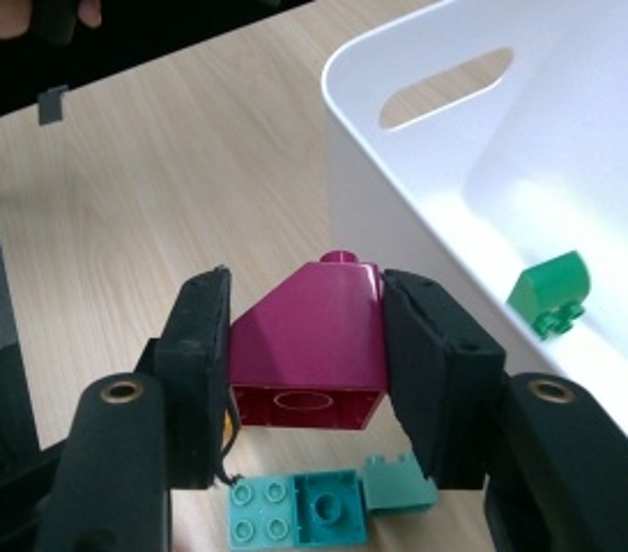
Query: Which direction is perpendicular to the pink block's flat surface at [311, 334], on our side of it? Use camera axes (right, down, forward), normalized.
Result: [0.05, -0.45, -0.89]
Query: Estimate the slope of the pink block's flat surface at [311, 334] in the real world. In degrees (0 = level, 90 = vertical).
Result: 7 deg
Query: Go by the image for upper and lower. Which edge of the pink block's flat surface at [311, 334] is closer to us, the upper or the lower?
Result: the lower edge
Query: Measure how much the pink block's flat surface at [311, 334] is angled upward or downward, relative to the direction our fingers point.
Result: upward by 45 deg
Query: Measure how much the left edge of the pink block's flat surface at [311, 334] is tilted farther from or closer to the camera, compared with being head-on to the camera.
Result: closer to the camera by 3 deg
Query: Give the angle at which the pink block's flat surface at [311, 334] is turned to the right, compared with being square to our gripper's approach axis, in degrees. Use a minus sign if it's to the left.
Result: -4
